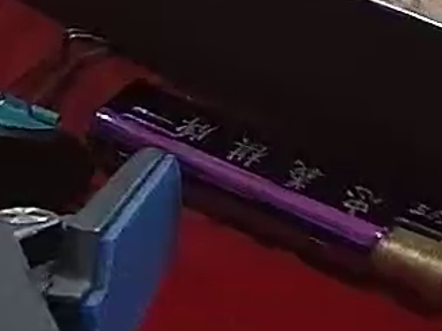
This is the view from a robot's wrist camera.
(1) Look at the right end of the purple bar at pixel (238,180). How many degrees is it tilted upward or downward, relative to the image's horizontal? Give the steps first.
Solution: Ends: right (380,244); left (97,112)
Result: downward by 25°
